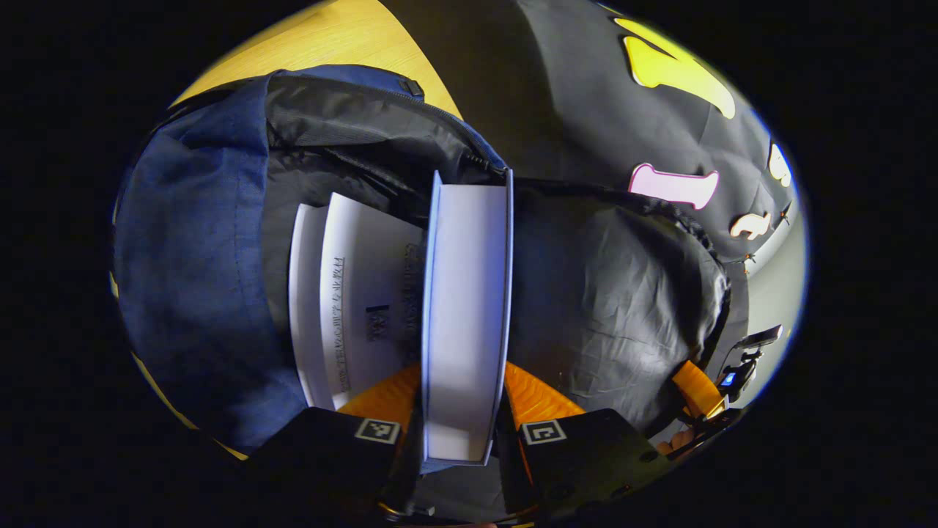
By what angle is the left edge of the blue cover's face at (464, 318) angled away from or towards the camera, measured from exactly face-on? away from the camera by 5 degrees
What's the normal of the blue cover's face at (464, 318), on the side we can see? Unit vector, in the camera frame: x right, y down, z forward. x=-0.06, y=-0.09, z=-0.99
